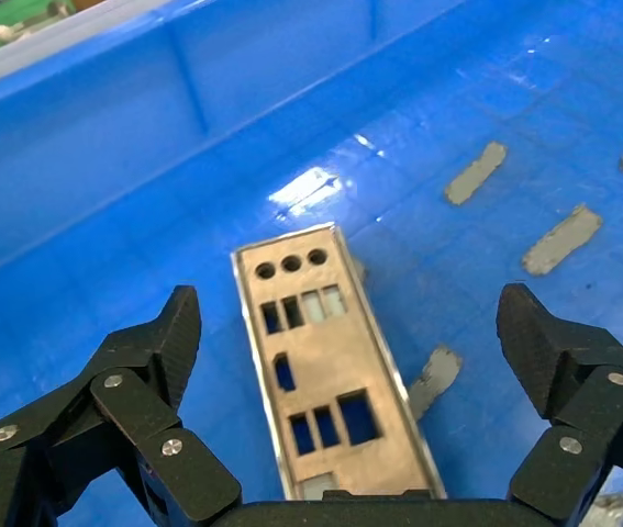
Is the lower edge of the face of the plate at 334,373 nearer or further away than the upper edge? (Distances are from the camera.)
nearer
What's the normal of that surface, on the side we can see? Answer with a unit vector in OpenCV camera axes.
(-0.09, -0.54, -0.84)
